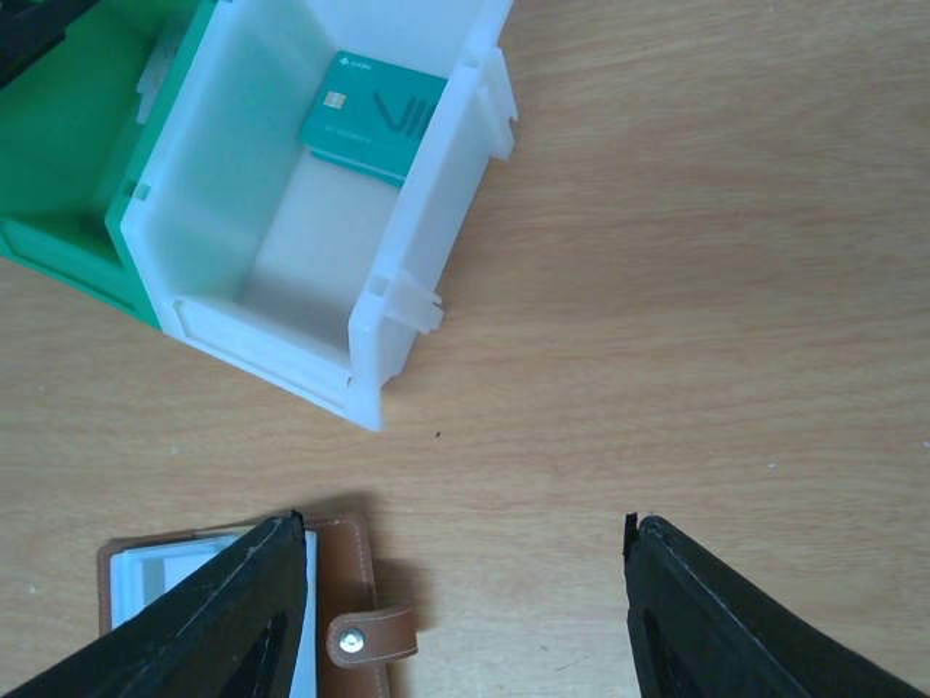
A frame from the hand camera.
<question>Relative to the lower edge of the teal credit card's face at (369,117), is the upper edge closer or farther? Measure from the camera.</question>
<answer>farther</answer>
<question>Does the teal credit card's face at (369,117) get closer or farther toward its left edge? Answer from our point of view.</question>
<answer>farther</answer>
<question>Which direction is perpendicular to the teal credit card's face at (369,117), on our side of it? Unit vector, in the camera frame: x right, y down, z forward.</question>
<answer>[-0.20, -0.10, -0.97]</answer>
